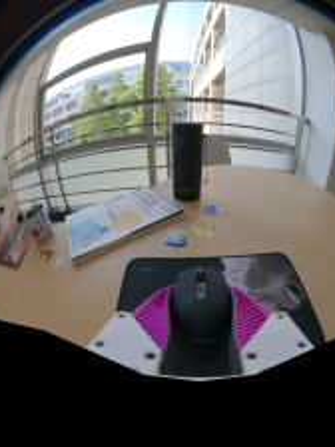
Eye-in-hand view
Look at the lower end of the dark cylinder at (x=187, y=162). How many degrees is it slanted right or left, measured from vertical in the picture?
0°
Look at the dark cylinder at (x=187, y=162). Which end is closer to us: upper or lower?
upper
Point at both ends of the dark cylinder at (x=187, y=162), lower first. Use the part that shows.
(x=187, y=200) and (x=187, y=124)
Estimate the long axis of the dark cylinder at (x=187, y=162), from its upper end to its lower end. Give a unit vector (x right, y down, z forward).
(0.08, 0.83, 0.56)
